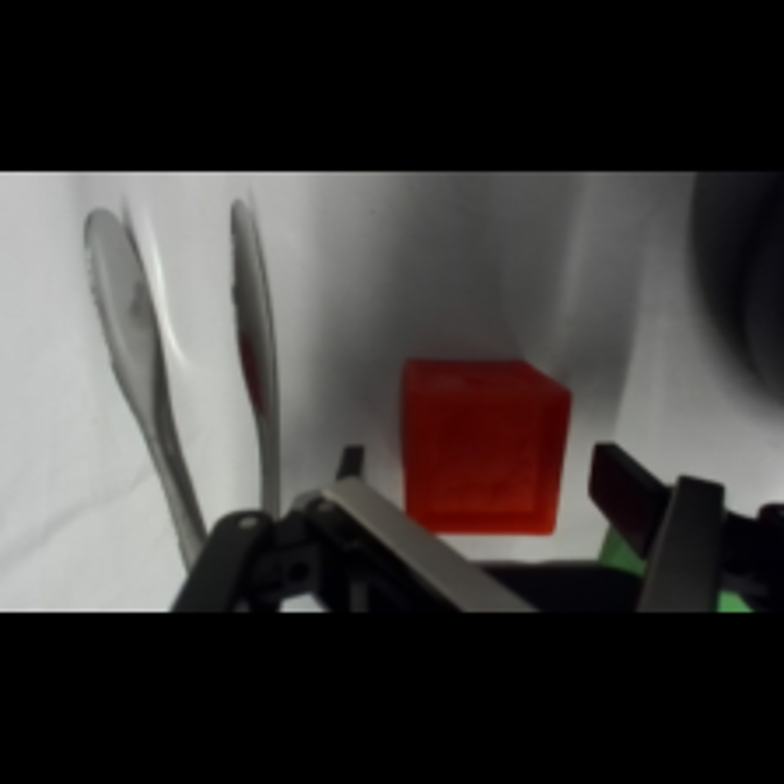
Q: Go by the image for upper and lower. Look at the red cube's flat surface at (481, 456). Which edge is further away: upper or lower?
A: lower
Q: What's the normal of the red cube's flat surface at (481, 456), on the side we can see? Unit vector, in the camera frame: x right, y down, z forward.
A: x=0.00, y=0.24, z=-0.97
